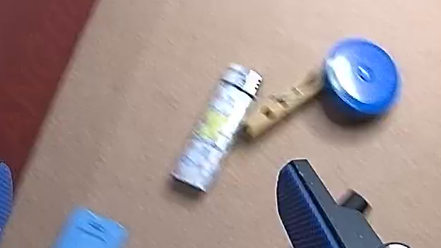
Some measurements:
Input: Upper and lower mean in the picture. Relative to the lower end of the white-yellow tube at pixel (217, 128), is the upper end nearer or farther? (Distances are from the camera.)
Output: Farther
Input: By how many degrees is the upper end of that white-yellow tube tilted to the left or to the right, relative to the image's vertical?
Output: 27 degrees right
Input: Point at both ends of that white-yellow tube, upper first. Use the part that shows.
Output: (247, 67) and (185, 188)
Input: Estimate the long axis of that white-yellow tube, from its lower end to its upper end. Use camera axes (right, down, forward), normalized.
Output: (0.43, -0.85, 0.30)
